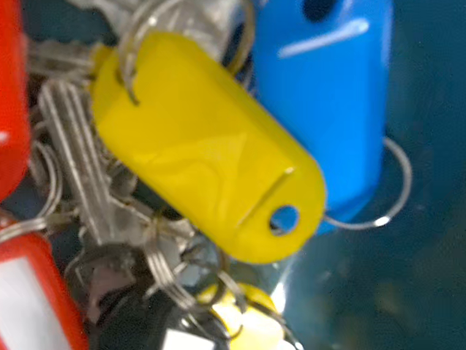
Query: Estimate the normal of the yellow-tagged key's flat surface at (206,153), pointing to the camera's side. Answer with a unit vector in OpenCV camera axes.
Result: [0.14, 0.21, -0.97]
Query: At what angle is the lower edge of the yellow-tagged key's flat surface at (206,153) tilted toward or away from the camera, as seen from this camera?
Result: away by 10°
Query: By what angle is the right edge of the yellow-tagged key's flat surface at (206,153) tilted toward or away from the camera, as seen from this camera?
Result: away by 5°
